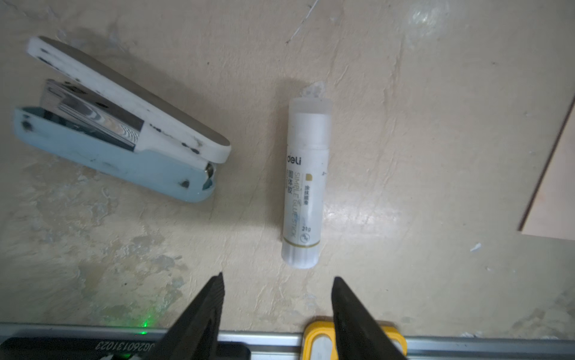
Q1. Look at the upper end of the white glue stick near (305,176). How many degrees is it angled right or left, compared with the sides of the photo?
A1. Right by 3 degrees.

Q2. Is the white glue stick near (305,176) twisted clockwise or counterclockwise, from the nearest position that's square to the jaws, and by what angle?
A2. Clockwise by 1 degree.

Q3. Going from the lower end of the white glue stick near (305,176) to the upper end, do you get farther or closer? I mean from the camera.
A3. Closer.

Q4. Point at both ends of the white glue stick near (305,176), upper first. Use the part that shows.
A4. (309,83) and (300,269)

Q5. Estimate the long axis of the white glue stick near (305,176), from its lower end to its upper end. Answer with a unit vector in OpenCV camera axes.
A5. x=0.03, y=-0.97, z=-0.24

